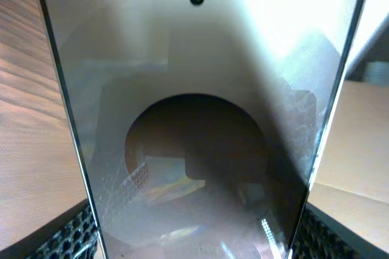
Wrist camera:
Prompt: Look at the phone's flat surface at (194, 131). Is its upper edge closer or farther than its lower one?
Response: closer

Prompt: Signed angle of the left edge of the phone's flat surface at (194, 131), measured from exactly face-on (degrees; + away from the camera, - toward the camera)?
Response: 2

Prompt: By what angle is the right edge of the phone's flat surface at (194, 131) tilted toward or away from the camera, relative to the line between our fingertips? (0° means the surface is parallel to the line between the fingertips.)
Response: 2 degrees toward the camera

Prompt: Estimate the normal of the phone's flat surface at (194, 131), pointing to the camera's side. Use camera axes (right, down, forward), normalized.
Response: (-0.04, 0.40, -0.91)

